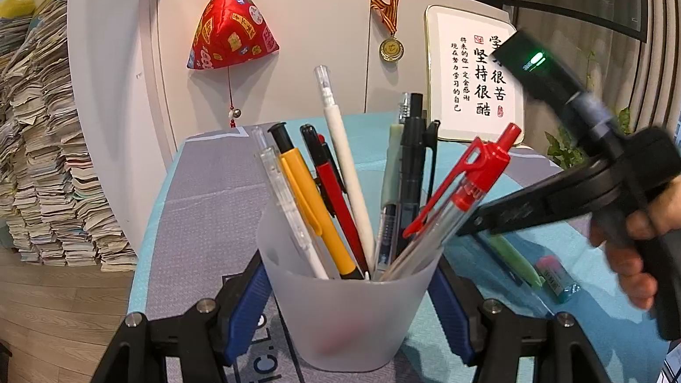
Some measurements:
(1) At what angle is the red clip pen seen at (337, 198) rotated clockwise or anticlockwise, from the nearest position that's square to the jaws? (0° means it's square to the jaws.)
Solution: Anticlockwise by 21 deg
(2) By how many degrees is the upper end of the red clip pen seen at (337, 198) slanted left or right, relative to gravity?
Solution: Left by 25 deg
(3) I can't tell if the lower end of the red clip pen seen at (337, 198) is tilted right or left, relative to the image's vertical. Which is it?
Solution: Right
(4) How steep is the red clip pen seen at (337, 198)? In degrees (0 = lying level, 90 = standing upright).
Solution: 57 deg
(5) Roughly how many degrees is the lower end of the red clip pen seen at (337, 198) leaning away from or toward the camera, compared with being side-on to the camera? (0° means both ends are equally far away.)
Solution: Away from the camera by 11 deg
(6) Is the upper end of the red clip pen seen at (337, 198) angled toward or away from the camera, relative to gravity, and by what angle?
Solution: Away from the camera by 25 deg
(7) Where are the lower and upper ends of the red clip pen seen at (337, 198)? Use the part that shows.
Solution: (367, 272) and (307, 123)
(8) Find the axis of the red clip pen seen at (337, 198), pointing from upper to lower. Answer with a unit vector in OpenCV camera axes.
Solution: [0.36, 0.92, 0.15]
